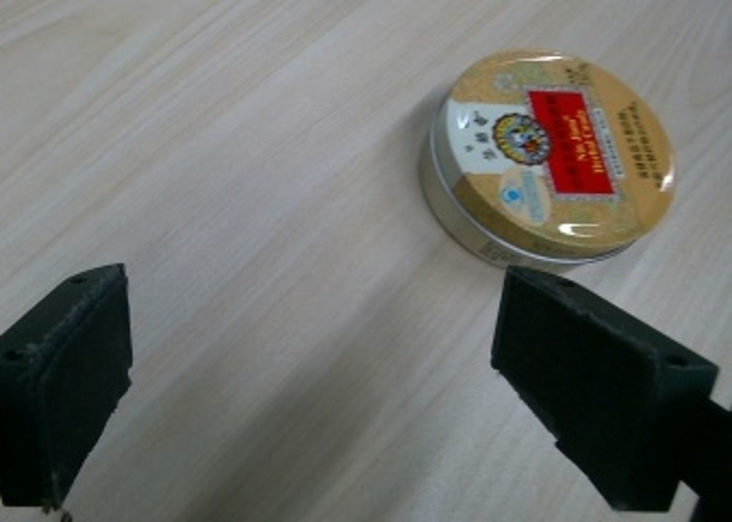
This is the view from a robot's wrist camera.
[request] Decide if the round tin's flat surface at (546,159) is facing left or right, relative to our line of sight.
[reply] Right
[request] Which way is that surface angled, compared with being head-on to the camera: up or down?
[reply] Up
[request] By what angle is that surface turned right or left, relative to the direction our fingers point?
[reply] 5° right
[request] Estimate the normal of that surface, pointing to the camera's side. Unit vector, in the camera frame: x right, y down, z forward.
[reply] (0.25, -0.36, -0.90)
